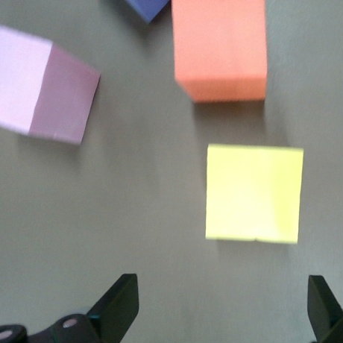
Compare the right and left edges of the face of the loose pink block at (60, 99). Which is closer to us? The left edge
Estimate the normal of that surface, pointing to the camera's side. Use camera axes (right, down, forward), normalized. [0.92, 0.30, -0.26]
